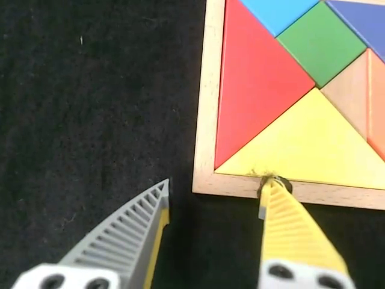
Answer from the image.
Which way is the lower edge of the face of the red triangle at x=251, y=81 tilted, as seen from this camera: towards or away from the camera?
towards
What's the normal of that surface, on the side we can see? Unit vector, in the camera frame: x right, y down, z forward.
(0.03, -0.11, -0.99)
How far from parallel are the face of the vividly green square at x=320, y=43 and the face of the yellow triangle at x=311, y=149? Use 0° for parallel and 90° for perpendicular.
2°
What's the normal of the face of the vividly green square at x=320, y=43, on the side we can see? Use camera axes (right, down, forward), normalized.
(-0.01, -0.10, -0.99)
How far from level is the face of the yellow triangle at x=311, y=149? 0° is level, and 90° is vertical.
0°
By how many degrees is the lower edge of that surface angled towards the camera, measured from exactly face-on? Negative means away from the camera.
5
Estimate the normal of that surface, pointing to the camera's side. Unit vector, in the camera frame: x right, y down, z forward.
(0.02, -0.10, -1.00)
